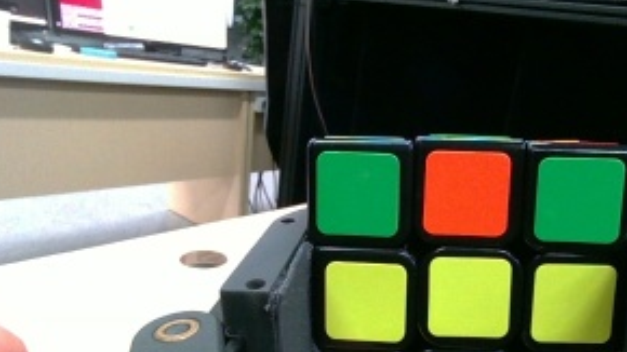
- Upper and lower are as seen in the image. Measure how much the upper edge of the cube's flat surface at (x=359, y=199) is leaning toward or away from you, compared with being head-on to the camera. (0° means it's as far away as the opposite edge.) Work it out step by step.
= Normal (right, down, forward): [-0.26, 0.05, -0.96]
Result: toward by 6°
